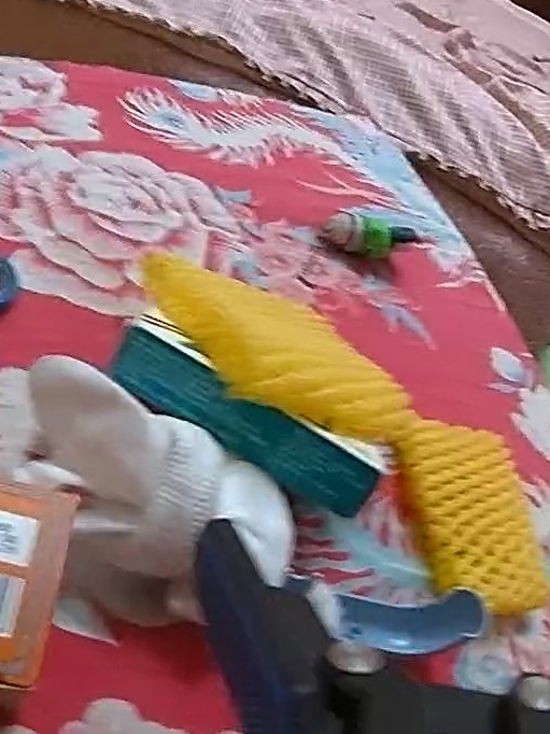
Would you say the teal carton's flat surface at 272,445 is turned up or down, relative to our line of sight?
down
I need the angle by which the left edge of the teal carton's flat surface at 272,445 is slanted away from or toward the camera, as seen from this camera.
0 degrees
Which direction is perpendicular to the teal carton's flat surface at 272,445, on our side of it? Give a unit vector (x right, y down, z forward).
[0.01, 0.26, -0.96]
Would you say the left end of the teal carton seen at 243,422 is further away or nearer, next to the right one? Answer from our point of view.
nearer
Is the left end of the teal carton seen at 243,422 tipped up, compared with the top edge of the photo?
yes
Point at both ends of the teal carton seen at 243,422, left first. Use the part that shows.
118,342 and 366,503
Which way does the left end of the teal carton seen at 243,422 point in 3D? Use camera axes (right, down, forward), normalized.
[-0.83, -0.53, -0.17]
